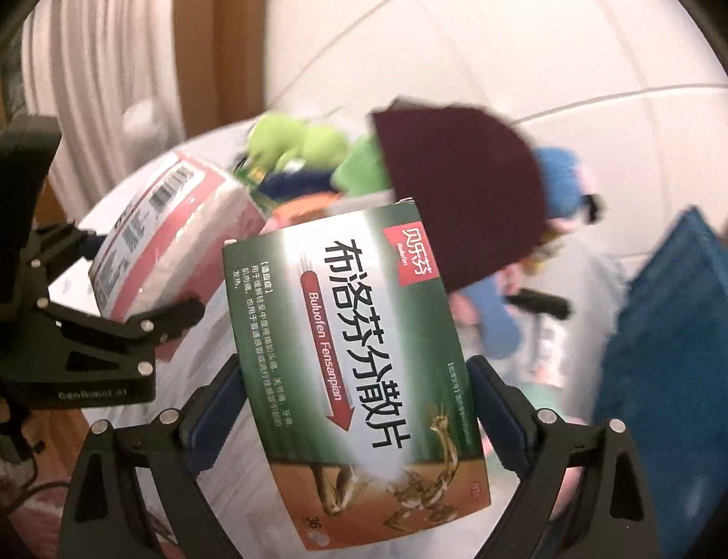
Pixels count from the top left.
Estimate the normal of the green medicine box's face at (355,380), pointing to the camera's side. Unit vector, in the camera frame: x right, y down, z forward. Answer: x=0.02, y=-0.26, z=-0.97
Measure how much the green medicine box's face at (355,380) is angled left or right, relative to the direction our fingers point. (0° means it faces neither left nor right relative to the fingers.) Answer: 0 degrees
